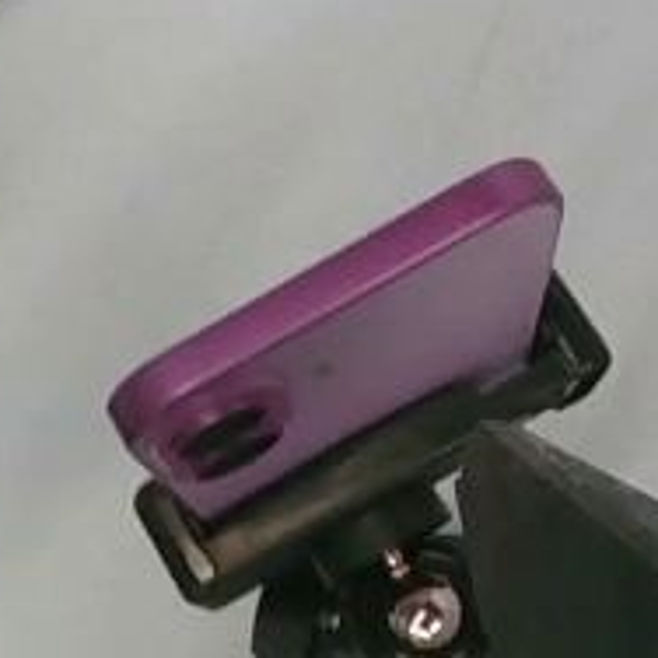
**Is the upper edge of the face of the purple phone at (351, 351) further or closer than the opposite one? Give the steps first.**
Normal (right, down, forward): x=0.50, y=0.79, z=-0.37
Result: closer

